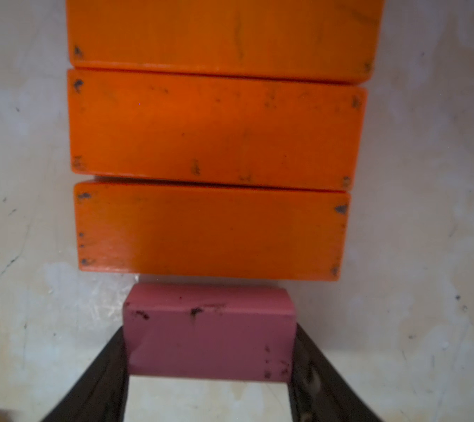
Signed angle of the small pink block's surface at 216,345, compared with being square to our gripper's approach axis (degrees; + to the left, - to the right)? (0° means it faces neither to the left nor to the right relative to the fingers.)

1

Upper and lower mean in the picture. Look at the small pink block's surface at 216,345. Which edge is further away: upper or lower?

The lower edge.

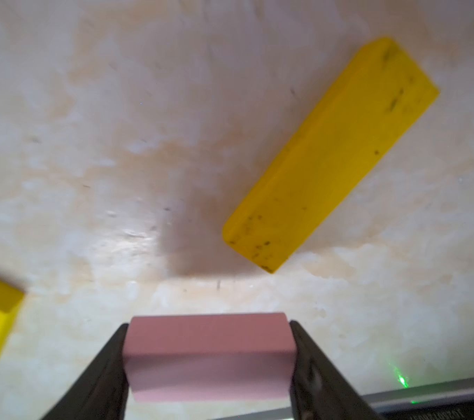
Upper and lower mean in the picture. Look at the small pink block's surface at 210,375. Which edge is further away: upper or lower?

The lower edge.

